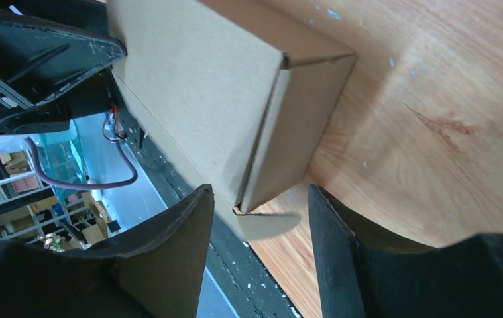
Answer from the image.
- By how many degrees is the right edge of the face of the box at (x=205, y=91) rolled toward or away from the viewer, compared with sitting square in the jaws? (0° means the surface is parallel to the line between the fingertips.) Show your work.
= Normal (right, down, forward): [-0.74, 0.28, -0.62]
Line between the fingertips: [1.00, -0.01, -0.05]
Result: toward by 45°
